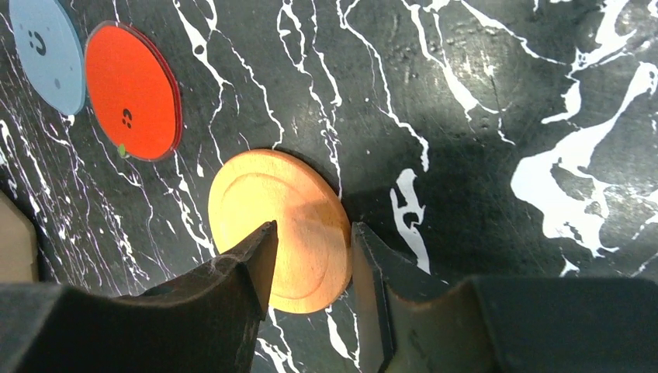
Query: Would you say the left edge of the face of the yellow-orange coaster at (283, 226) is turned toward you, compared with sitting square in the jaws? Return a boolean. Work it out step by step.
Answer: Normal (right, down, forward): [-0.48, 0.26, -0.84]
Line between the fingertips: [1.00, -0.01, 0.01]
Result: False
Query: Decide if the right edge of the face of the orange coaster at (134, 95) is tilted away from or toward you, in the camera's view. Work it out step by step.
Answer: Normal (right, down, forward): [-0.49, 0.30, -0.82]
Result: Toward.
